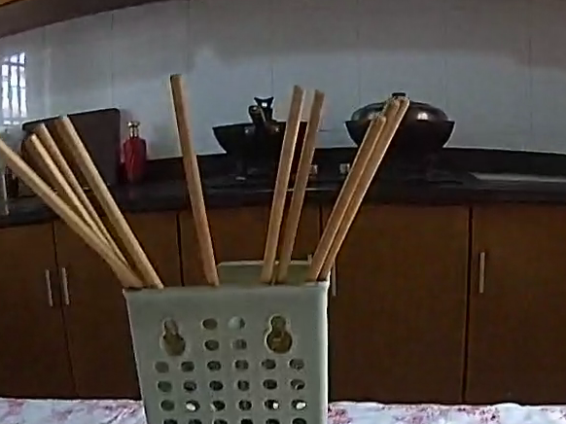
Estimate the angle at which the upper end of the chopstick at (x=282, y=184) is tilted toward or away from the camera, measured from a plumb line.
toward the camera by 25 degrees
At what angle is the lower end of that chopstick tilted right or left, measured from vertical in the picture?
left by 10 degrees
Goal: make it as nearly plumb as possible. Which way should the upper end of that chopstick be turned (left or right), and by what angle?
turn it left by 11 degrees
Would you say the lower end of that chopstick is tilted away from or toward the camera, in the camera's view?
away from the camera
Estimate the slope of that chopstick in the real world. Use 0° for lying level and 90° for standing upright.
63 degrees
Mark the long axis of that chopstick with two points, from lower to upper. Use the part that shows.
(x=265, y=283) and (x=300, y=86)
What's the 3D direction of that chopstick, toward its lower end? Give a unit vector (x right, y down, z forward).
x=-0.15, y=0.86, z=0.49
